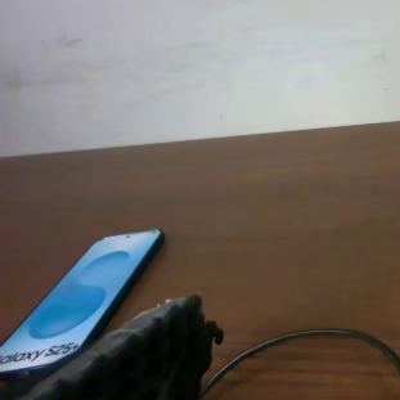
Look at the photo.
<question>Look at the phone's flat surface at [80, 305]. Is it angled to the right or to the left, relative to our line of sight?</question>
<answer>To the left.</answer>
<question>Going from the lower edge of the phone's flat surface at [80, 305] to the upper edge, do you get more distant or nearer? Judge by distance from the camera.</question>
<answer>More distant.</answer>
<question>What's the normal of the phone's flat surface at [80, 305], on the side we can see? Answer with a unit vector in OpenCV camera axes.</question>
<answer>[-0.37, -0.82, -0.44]</answer>
